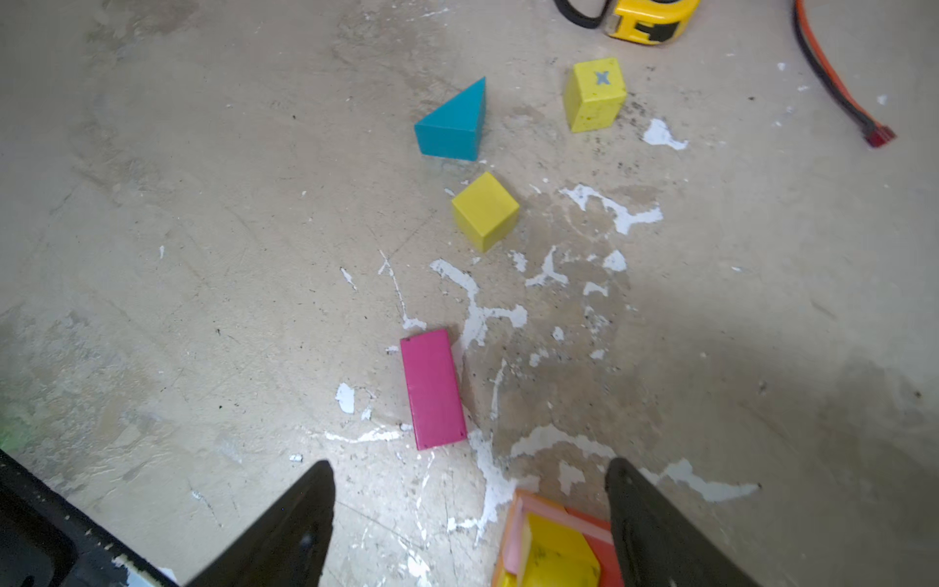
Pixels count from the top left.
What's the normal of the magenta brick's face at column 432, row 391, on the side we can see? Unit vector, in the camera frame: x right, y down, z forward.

[-0.02, -0.21, -0.98]

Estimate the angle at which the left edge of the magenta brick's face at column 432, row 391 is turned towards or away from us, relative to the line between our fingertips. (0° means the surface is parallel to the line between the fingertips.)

2° away

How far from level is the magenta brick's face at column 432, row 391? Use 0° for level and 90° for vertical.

0°

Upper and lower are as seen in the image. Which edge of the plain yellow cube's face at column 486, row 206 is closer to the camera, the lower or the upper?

Lower

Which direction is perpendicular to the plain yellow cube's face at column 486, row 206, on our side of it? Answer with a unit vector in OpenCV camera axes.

[-0.02, -0.20, -0.98]

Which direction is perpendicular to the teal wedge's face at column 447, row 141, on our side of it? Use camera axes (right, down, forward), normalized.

[-0.16, 0.96, -0.25]

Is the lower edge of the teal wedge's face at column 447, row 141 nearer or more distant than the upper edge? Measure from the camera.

More distant

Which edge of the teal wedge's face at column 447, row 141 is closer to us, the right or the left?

Right

